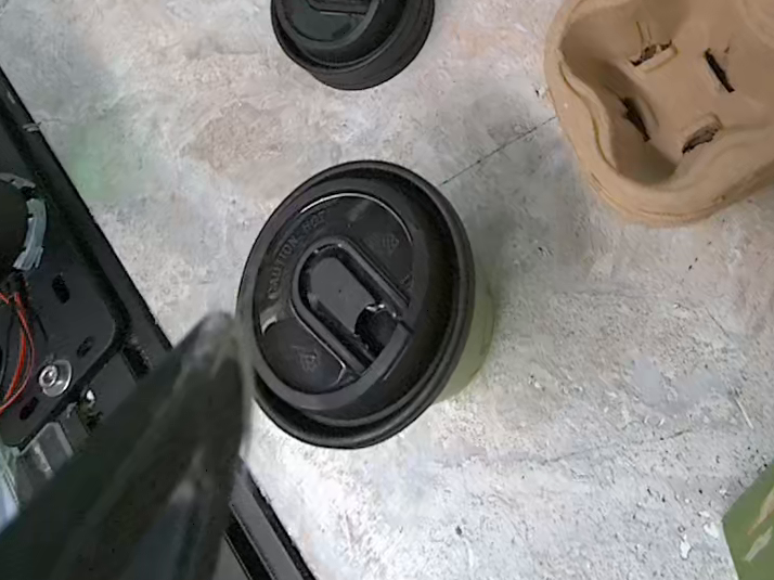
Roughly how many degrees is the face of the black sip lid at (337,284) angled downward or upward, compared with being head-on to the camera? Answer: 10° up
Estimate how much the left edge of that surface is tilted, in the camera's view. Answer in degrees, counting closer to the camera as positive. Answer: -25
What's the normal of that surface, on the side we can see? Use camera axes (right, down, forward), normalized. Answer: (-0.36, -0.14, -0.92)
